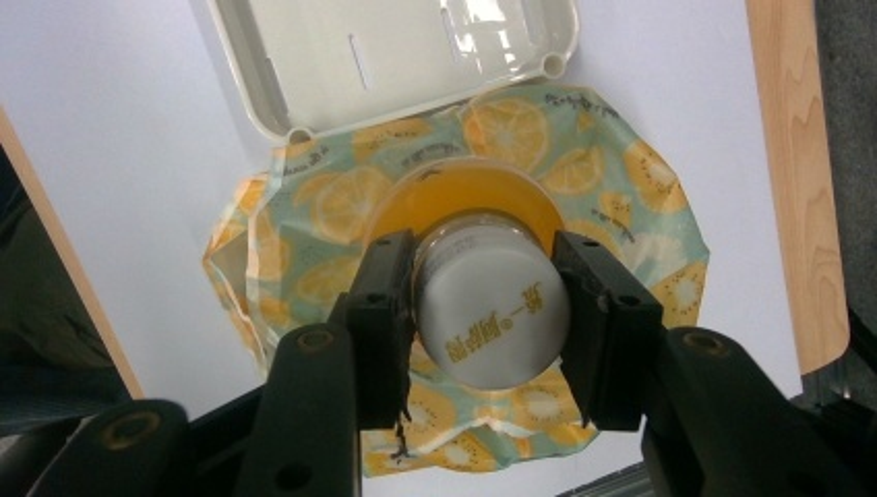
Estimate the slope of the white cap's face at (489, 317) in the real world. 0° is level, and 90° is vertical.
6 degrees
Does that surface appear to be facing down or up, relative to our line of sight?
down
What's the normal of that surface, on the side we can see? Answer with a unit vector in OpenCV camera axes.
x=0.06, y=0.12, z=-0.99
